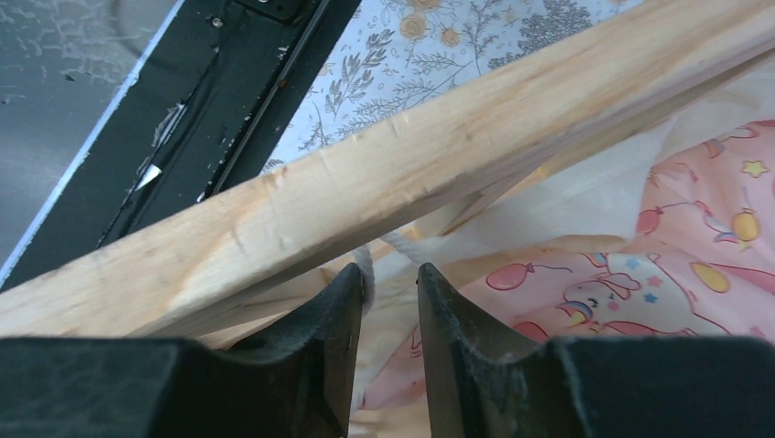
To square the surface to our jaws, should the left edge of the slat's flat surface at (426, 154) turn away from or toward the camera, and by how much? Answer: Turn it away from the camera by 2°
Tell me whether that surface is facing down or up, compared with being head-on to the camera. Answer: Up
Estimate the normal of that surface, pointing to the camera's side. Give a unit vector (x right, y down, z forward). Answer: x=0.01, y=-0.15, z=-0.99
